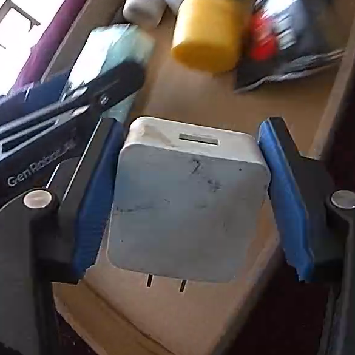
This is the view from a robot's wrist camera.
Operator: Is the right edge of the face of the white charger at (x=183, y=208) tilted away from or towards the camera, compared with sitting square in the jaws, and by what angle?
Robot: 6 deg towards
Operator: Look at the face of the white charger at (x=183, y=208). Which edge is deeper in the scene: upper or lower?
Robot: lower
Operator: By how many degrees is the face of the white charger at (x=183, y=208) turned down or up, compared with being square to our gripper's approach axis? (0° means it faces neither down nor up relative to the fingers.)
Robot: 16 deg up
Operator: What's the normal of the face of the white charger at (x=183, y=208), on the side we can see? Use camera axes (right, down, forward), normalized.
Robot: (-0.13, 0.34, -0.93)
